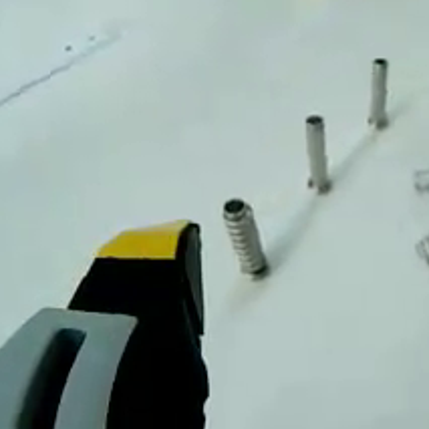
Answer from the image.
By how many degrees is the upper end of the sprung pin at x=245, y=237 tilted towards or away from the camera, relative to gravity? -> 0 degrees
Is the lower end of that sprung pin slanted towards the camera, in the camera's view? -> no
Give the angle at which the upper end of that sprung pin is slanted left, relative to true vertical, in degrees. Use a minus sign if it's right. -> -1
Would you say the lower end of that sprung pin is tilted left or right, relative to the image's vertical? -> right
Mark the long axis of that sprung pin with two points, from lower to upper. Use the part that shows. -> x=258, y=277 and x=233, y=198
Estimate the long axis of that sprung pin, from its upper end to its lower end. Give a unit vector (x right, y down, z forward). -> [0.20, 0.64, 0.75]
